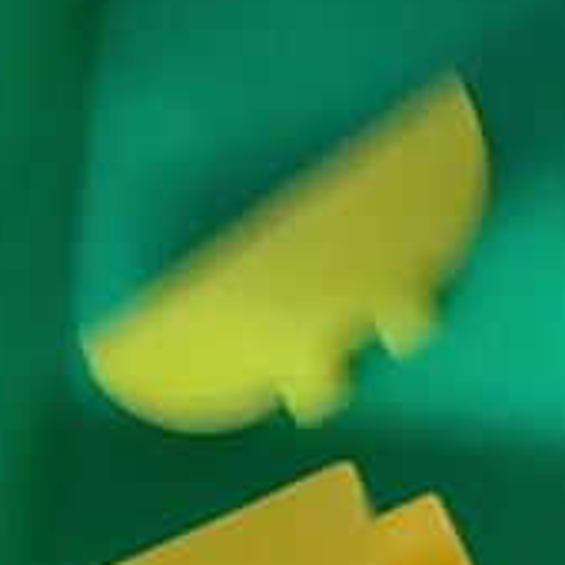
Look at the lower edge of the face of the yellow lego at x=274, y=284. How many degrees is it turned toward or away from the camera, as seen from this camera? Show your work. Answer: Normal (right, down, forward): x=-0.19, y=-0.14, z=-0.97
Result: toward the camera by 8°
